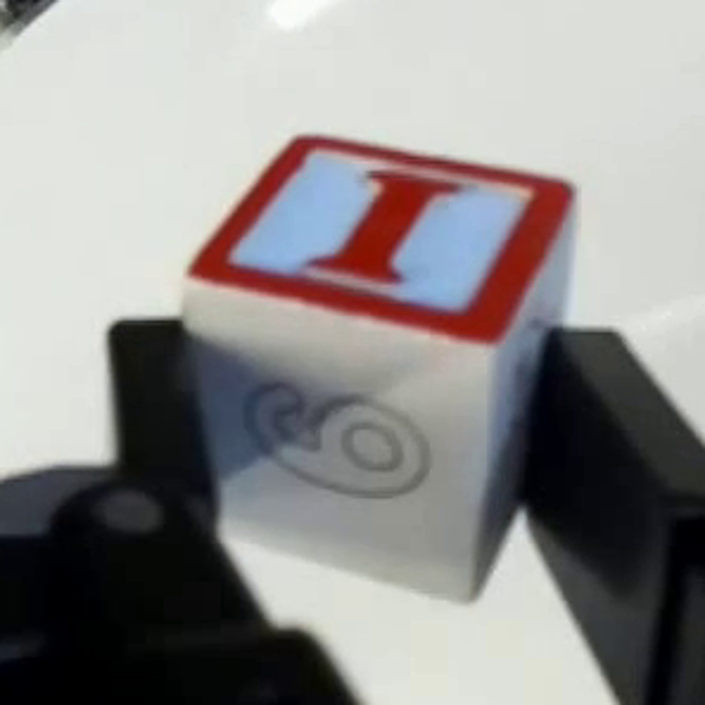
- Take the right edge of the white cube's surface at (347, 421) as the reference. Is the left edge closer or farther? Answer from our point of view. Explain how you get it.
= Normal (right, down, forward): [-0.33, 0.55, -0.77]
Result: Farther
